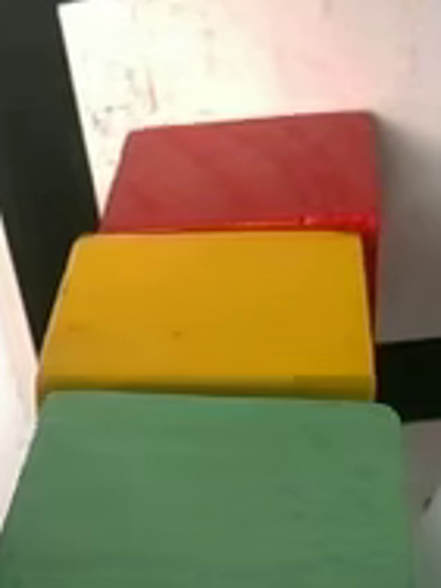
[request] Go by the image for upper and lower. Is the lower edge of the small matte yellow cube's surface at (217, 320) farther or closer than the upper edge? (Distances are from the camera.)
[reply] closer
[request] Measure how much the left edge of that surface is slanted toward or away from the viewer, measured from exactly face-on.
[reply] away from the viewer by 3°
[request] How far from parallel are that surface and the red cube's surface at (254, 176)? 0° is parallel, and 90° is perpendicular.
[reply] 1°
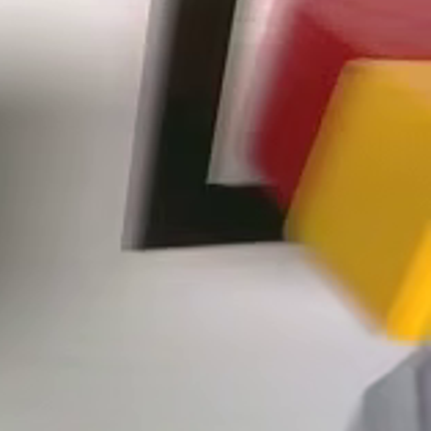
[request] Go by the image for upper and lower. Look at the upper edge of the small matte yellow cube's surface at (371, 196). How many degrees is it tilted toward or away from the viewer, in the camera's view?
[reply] away from the viewer by 1°
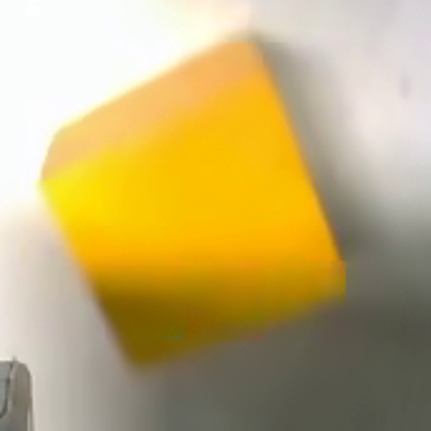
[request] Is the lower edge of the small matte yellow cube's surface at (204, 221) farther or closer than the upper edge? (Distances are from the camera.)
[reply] farther
